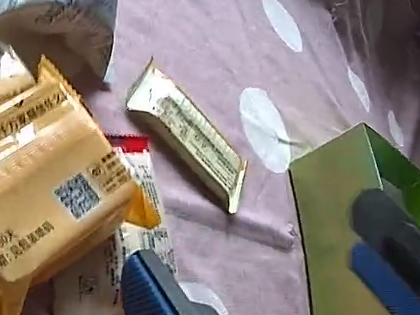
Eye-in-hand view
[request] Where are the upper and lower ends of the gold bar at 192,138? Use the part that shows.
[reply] 133,76 and 247,202
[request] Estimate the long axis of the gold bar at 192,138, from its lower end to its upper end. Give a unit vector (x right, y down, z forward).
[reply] [-0.64, -0.69, -0.33]
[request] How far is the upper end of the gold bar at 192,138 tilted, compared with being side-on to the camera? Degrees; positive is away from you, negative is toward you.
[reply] -17
